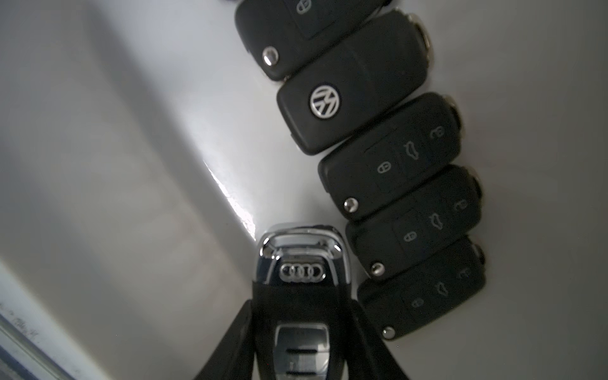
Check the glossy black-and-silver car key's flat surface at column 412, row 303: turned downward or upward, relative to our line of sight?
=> down
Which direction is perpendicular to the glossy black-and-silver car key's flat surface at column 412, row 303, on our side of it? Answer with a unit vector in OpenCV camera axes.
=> (0.02, 0.20, -0.98)
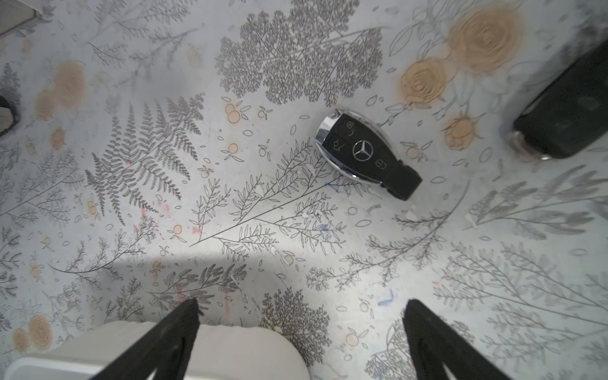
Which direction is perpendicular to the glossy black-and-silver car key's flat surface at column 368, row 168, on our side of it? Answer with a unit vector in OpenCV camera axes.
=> (-0.22, 0.07, -0.97)
